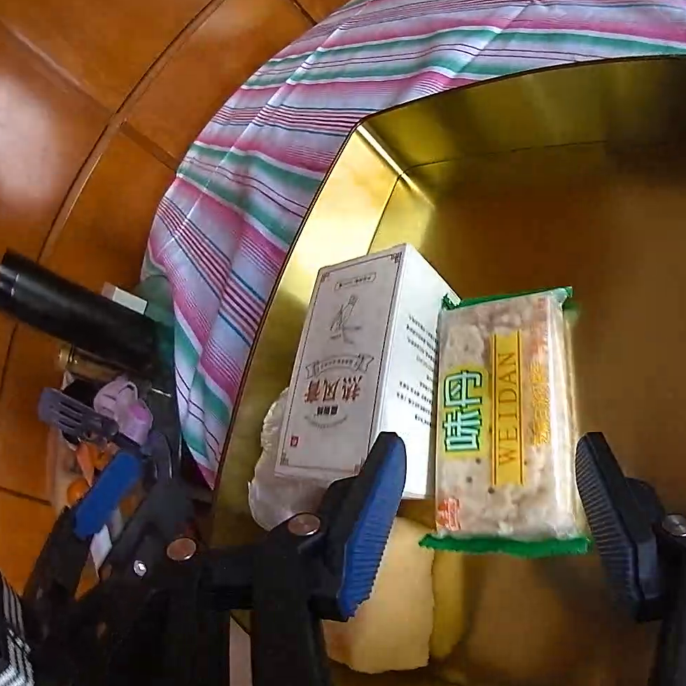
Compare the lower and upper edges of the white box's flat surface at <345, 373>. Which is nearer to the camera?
the lower edge
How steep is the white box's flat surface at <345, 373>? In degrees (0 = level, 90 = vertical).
4 degrees
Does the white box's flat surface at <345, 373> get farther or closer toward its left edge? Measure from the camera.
farther
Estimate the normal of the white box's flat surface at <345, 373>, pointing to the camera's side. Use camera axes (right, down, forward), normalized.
[-0.65, -0.39, -0.65]
